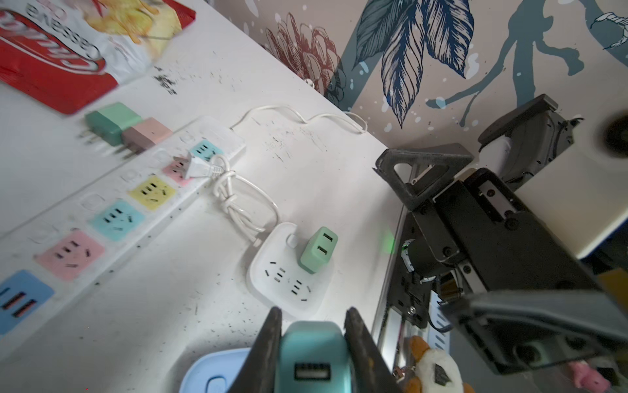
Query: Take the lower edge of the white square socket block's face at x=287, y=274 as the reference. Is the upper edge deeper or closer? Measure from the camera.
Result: Deeper
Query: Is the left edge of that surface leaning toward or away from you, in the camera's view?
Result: Toward
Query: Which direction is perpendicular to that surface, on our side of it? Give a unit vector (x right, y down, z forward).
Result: [0.40, -0.52, -0.76]
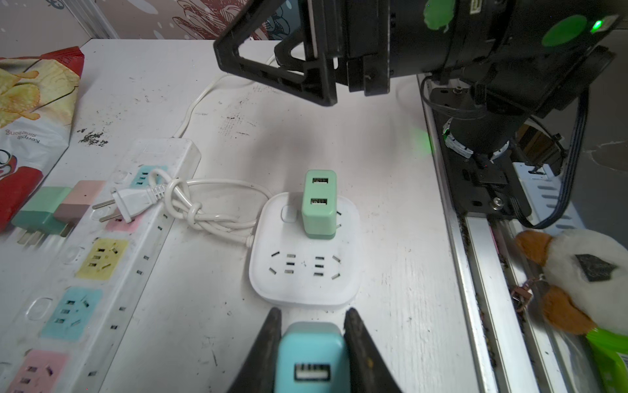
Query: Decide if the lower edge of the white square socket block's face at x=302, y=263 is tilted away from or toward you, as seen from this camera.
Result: Toward
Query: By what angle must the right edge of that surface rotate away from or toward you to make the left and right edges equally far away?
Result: Turn it away from me by 6°
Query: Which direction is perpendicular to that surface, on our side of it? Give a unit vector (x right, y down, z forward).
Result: [-0.05, -0.52, -0.85]
